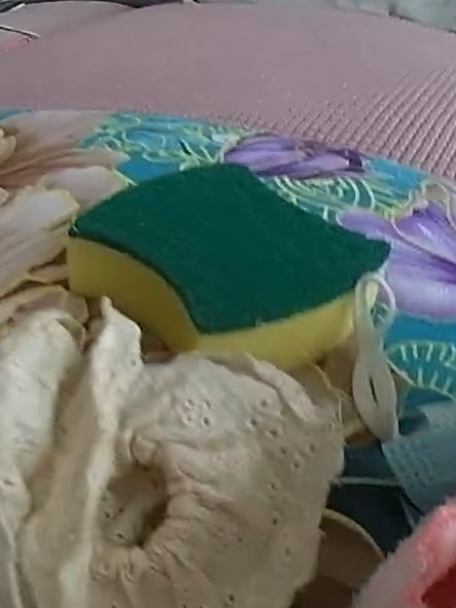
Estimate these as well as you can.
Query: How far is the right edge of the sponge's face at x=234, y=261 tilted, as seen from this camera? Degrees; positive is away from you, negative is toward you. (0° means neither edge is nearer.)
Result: 3
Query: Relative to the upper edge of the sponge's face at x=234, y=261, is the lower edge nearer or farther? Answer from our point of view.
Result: Nearer.
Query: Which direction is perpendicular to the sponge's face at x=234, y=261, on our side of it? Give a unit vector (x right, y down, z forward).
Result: [0.02, -0.78, -0.62]
